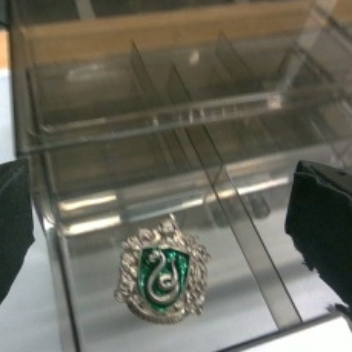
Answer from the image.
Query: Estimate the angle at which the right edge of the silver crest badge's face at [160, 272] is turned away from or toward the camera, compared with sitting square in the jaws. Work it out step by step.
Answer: Normal (right, down, forward): x=0.03, y=0.15, z=-0.99
Line between the fingertips: x=0.99, y=0.00, z=0.14
Result: 6° toward the camera.
